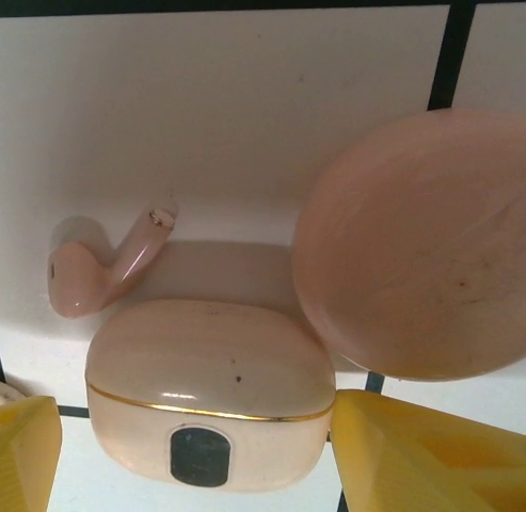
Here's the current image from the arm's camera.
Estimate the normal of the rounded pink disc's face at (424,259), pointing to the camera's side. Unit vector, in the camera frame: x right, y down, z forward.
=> x=-0.05, y=0.38, z=-0.92
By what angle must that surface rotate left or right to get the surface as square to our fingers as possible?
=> Turn it 12 degrees right
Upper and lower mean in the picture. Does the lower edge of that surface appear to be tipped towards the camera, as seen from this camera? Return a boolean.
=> False
